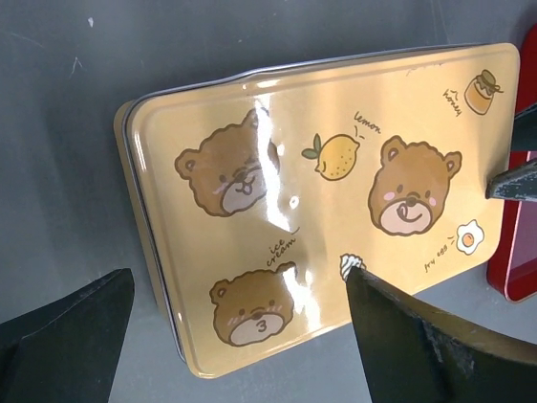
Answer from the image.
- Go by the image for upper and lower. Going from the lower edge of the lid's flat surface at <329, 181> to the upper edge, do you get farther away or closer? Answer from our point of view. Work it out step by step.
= Normal (right, down, forward): [0.47, 0.20, -0.86]
Result: closer
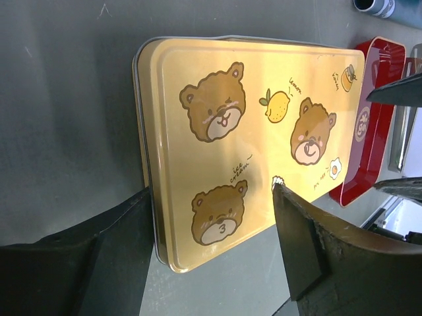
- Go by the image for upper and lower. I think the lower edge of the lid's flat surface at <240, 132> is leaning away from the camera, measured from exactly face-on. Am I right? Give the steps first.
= Normal (right, down, forward): [0.63, 0.23, -0.74]
Result: yes
